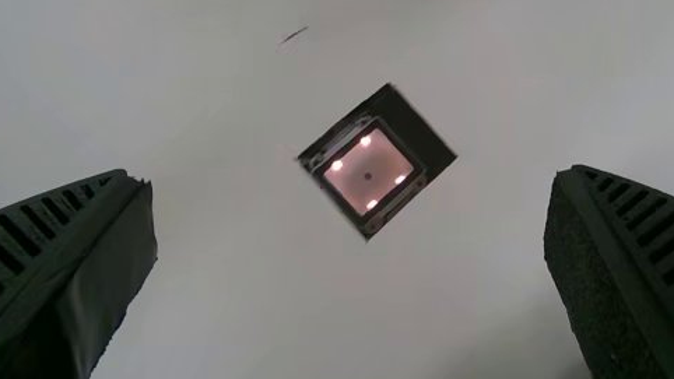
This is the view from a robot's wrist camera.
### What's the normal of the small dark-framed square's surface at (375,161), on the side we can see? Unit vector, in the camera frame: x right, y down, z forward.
[0.01, -0.11, -0.99]

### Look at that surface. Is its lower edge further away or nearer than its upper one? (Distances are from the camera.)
Nearer

